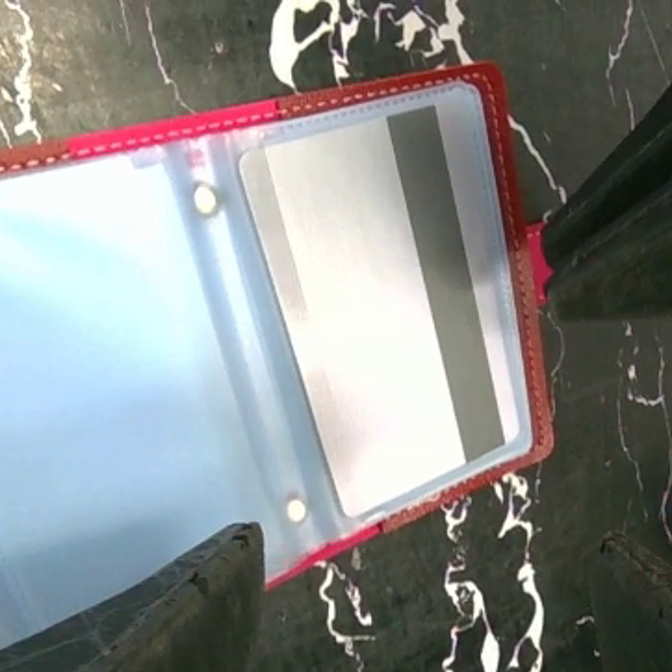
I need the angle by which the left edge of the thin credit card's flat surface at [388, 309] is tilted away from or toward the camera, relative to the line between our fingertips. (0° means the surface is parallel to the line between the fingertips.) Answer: 31 deg toward
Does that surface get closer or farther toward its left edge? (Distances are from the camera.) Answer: closer
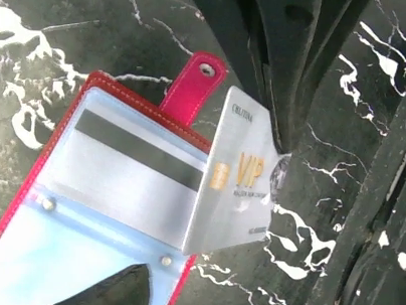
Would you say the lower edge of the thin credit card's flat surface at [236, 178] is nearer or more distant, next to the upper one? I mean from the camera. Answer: more distant
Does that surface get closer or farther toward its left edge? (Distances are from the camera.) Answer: closer
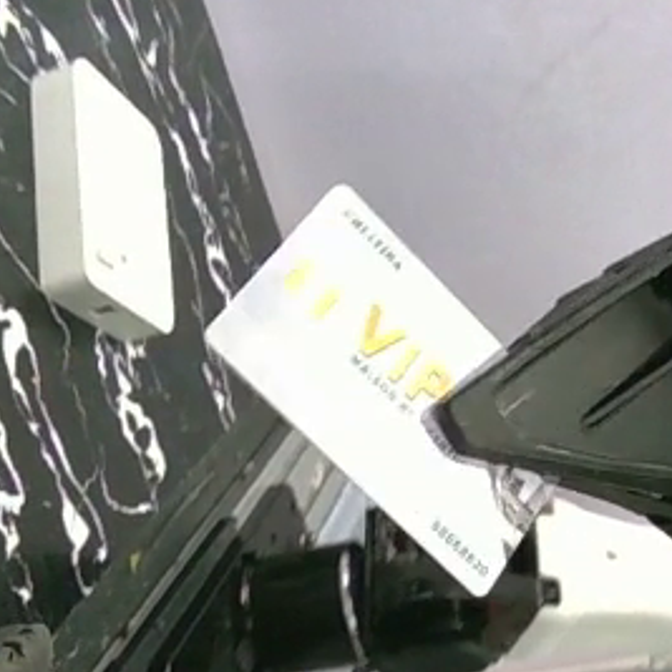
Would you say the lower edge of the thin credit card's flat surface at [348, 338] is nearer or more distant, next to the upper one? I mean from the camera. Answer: nearer
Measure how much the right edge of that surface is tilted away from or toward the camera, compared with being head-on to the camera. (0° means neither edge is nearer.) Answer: 23 deg away
